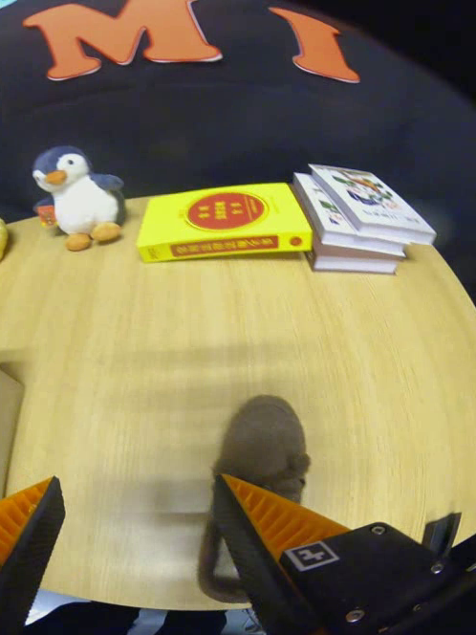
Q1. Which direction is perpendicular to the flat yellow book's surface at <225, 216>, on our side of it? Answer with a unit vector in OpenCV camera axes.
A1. [-0.09, -0.59, -0.80]

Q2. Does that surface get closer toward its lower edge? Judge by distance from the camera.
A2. yes

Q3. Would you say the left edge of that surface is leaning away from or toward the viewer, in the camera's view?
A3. away from the viewer

